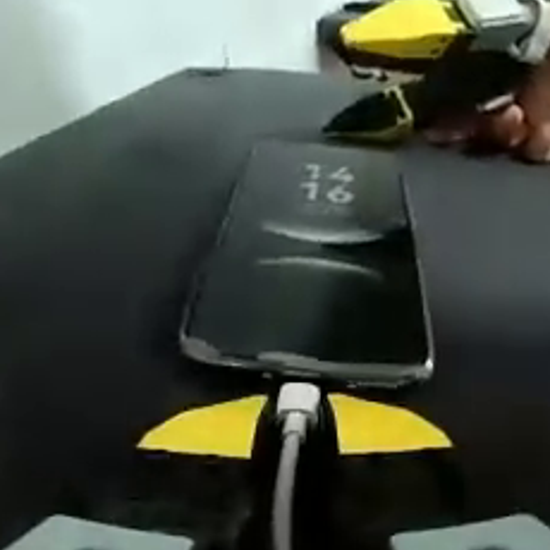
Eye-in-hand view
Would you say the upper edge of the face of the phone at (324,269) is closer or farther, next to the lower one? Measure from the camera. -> farther
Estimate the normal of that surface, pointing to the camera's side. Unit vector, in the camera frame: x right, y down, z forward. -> [0.01, -0.78, -0.62]
